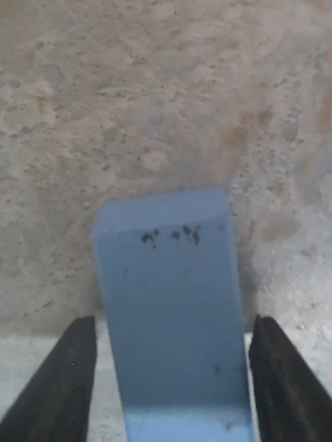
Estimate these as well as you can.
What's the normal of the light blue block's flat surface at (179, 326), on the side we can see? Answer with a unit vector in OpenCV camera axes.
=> [-0.04, 0.39, -0.92]
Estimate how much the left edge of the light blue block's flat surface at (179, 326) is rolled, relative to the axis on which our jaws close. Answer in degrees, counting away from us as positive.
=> 2
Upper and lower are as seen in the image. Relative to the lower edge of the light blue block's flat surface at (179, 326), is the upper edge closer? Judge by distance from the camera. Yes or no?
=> yes
